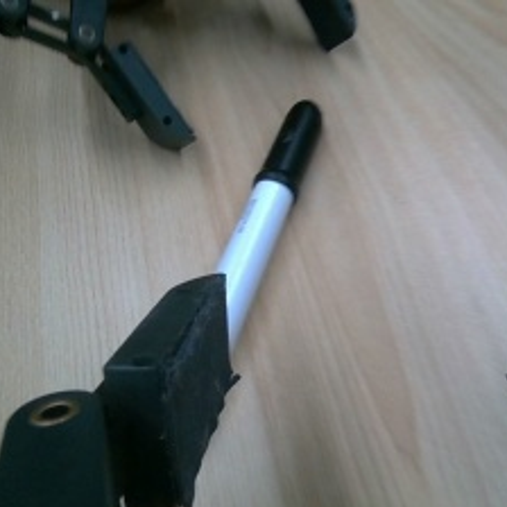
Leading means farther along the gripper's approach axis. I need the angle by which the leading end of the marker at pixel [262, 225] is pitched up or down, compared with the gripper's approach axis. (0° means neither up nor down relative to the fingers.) 42 degrees up
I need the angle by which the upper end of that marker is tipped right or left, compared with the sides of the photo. 21 degrees right
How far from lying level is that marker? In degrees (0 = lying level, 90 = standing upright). 0 degrees
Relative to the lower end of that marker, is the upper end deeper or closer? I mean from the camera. Deeper
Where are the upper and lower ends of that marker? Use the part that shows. [308, 101] and [217, 346]
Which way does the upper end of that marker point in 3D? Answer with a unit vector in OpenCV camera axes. x=0.30, y=-0.82, z=0.49
